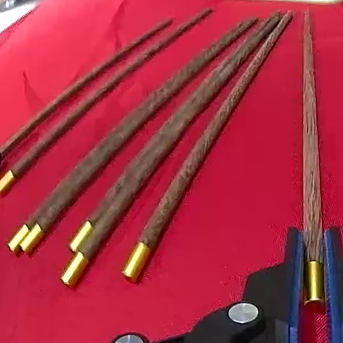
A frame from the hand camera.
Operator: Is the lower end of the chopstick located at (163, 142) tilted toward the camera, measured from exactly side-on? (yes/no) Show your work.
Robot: Ends: lower (62, 282); upper (279, 13)
Axis, upper to lower (right, down, forward): (-0.53, 0.70, -0.48)
Result: yes
